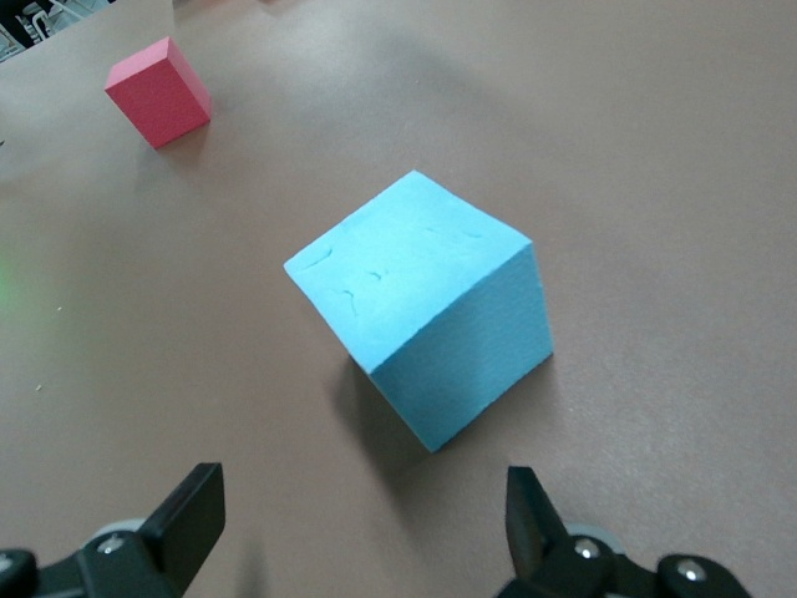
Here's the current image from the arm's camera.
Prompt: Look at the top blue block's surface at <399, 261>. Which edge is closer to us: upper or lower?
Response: Lower.

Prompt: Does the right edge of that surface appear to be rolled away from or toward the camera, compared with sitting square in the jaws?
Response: Toward.

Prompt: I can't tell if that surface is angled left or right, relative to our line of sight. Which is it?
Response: Left.

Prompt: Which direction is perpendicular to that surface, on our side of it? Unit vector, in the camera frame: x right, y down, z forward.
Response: (-0.33, -0.60, -0.73)

